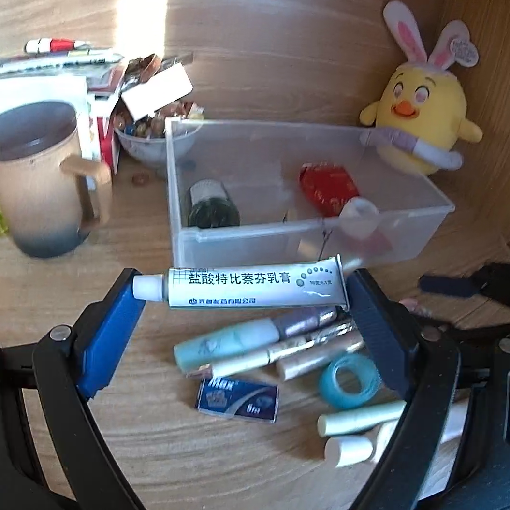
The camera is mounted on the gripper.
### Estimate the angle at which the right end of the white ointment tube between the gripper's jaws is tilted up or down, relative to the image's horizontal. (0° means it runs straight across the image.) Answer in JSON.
{"direction": "up", "degrees": 2}

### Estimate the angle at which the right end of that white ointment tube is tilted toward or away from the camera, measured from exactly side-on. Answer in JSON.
{"direction": "away", "degrees": 6}

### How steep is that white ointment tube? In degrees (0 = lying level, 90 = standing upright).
4°

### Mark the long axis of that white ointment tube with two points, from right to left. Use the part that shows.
(346, 280) and (132, 288)

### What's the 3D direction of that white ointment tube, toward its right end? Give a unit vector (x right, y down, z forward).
(0.99, -0.03, 0.15)

